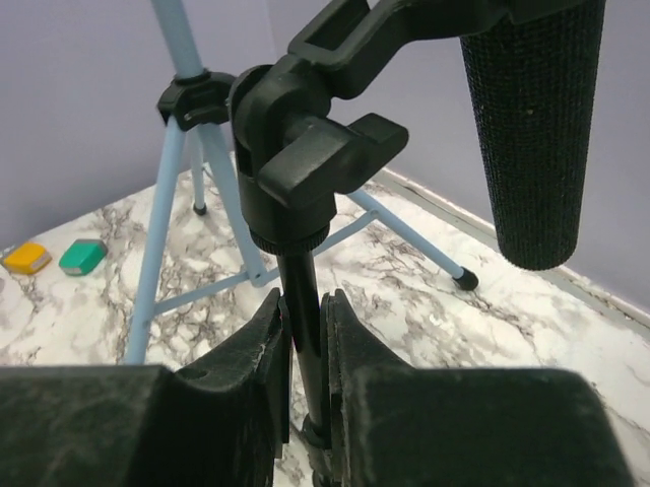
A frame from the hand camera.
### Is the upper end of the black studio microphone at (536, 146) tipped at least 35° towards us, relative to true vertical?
Nope

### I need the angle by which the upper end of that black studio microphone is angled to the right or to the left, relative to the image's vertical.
To the left by 4°

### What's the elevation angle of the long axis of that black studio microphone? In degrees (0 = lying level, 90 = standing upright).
65°

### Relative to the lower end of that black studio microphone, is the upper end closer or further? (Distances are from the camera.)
Closer

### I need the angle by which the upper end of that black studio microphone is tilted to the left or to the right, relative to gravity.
To the left by 11°

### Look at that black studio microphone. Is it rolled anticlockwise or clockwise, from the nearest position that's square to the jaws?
Anticlockwise

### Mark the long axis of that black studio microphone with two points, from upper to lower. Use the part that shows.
(526, 11) and (545, 269)

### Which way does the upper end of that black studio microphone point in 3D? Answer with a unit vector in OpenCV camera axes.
(-0.45, -0.48, -0.75)

